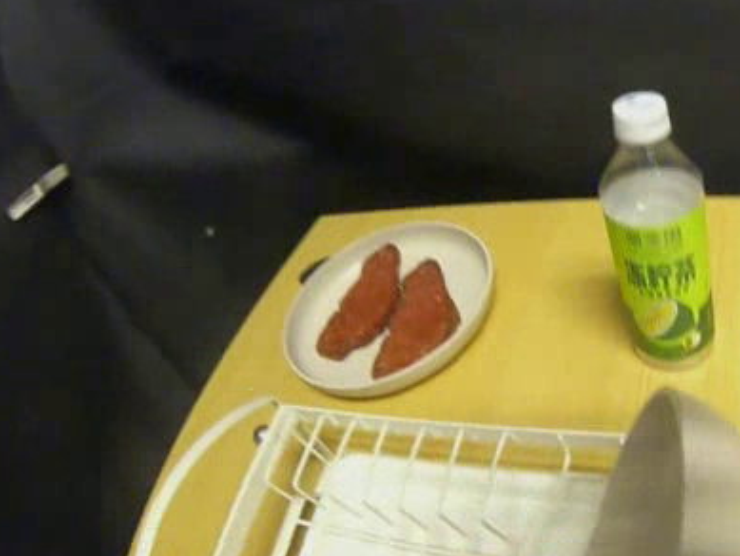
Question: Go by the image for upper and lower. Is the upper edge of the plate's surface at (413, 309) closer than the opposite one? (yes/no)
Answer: no

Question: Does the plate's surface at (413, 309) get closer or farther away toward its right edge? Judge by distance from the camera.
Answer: closer

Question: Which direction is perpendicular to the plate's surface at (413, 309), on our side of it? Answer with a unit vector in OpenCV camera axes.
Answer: x=-0.44, y=-0.70, z=-0.57

